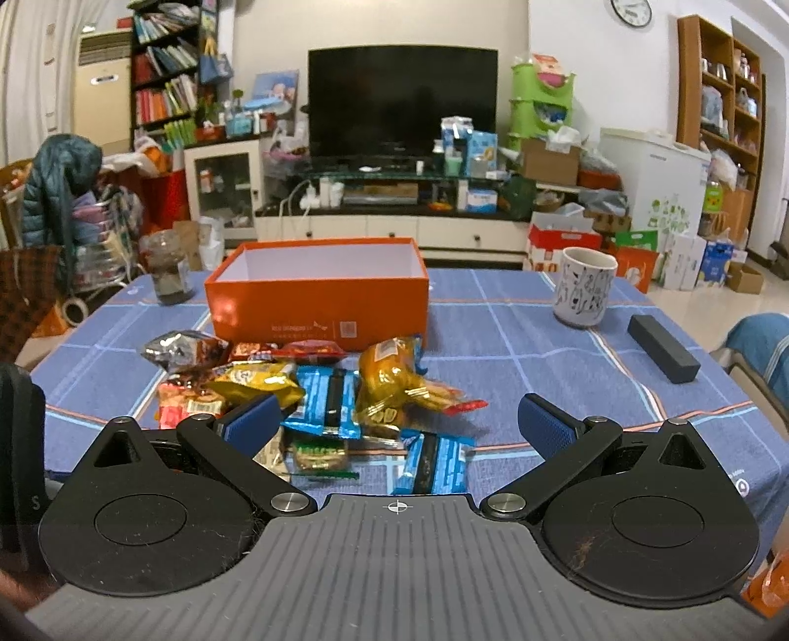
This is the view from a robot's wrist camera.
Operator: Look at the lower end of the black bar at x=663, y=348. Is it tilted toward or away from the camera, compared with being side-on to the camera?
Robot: Toward
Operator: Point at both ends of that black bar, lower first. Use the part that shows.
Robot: x=693, y=381 and x=631, y=315
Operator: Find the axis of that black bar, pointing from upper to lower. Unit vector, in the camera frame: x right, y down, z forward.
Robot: x=0.05, y=0.52, z=-0.85
